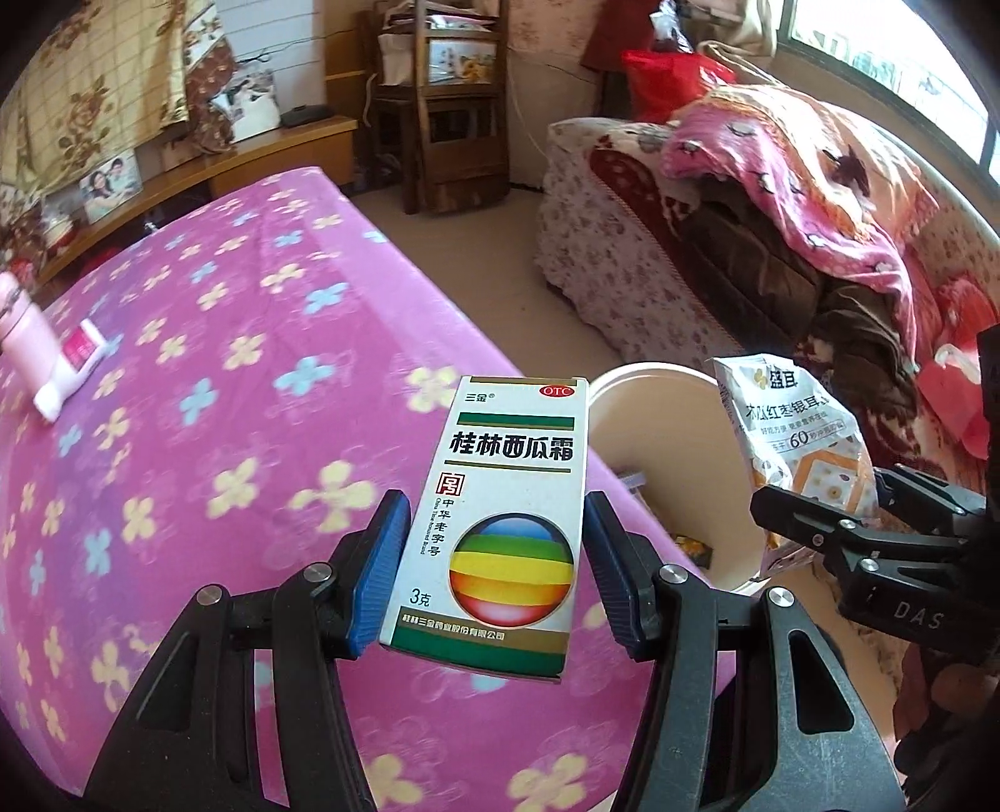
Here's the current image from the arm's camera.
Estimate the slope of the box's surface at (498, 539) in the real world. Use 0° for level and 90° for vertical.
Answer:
9°
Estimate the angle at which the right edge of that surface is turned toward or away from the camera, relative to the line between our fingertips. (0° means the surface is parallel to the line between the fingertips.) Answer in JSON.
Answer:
{"direction": "toward", "degrees": 6}
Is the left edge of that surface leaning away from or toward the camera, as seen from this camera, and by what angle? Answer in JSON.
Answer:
{"direction": "away", "degrees": 5}
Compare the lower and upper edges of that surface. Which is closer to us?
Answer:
lower
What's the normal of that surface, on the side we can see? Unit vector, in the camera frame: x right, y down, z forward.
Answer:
(-0.08, -0.62, -0.78)
